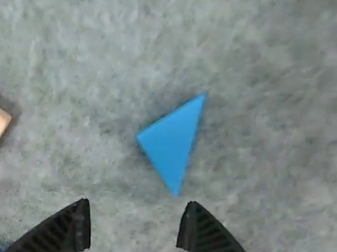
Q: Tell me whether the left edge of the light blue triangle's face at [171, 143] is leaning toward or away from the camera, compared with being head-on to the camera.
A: Toward.
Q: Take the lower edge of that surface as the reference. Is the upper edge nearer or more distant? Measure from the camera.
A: Nearer.
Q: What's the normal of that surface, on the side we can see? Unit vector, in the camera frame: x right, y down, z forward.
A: x=0.19, y=0.12, z=-0.97
